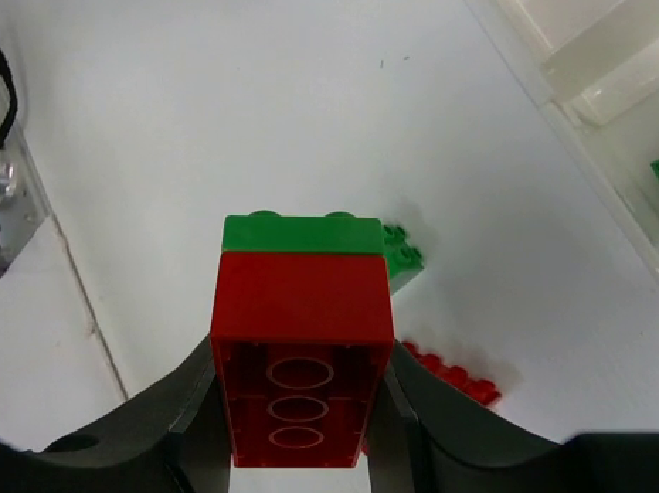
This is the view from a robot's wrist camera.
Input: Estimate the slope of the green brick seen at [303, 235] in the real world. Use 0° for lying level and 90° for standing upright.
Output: 37 degrees
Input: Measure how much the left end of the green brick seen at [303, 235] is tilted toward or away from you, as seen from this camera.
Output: 2 degrees toward me
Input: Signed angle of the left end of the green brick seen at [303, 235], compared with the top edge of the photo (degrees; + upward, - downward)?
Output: 1
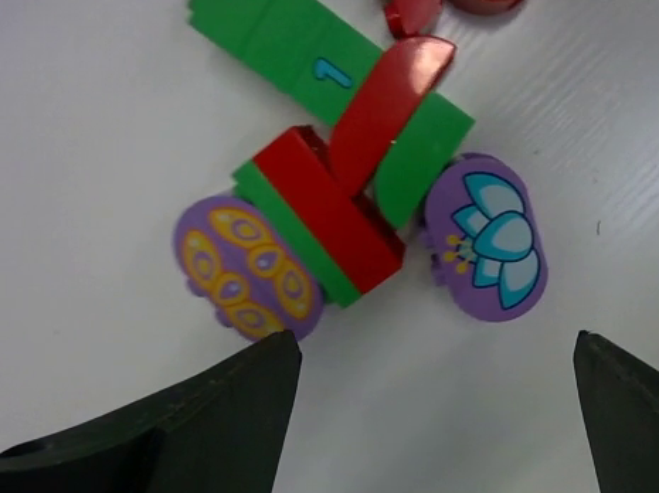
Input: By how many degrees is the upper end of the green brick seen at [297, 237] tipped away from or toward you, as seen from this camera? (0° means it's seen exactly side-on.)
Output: 2 degrees toward me
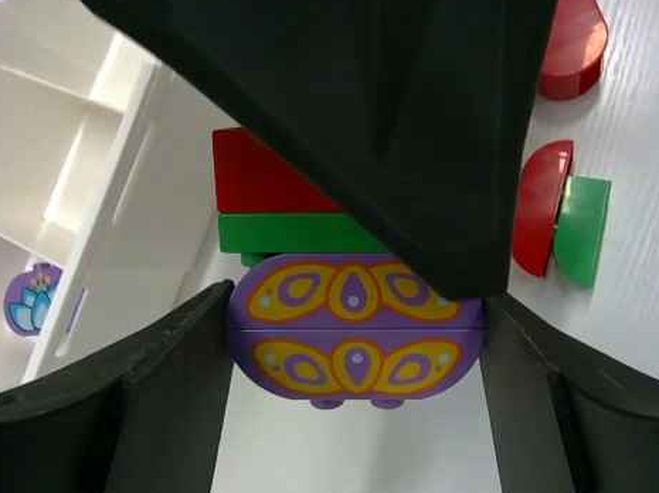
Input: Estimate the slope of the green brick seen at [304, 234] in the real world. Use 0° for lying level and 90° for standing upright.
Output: 4 degrees
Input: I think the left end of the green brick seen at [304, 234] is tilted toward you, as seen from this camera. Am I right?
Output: no
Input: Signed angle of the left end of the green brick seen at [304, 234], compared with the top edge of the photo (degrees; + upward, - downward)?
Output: 2
